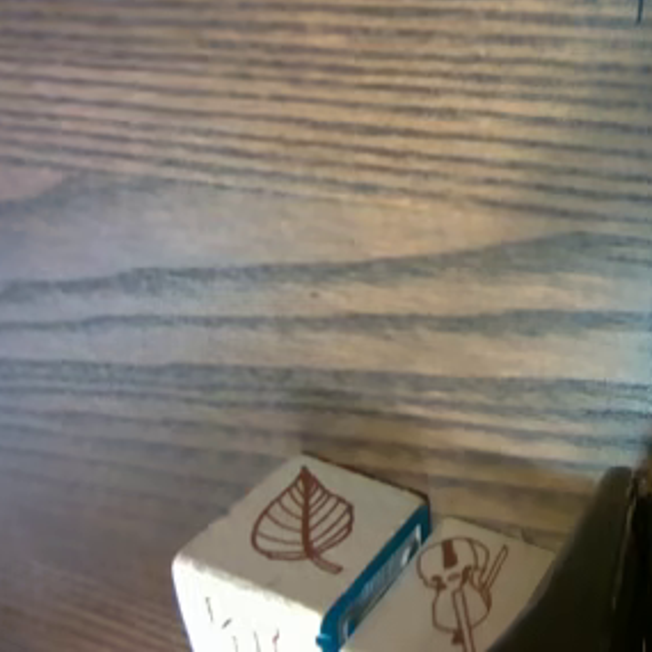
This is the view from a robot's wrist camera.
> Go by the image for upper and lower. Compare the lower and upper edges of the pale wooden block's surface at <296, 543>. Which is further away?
upper
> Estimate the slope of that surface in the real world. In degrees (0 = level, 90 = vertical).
90°
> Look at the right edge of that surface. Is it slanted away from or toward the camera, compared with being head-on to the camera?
toward
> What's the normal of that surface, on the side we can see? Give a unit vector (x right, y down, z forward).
[-0.12, -0.85, -0.51]
